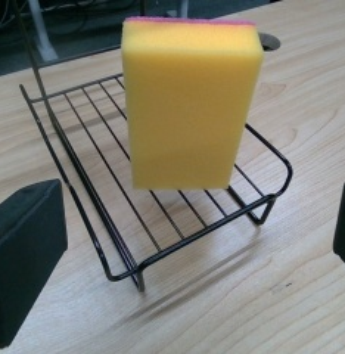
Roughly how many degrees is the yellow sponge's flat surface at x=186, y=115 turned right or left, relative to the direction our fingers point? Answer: 3° right
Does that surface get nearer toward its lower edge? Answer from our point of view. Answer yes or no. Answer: no
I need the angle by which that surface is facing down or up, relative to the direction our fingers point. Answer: 33° down
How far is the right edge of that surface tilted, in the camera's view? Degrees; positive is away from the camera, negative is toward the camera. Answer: 6
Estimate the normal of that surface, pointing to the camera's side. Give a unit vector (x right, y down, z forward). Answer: (0.05, 0.77, -0.63)
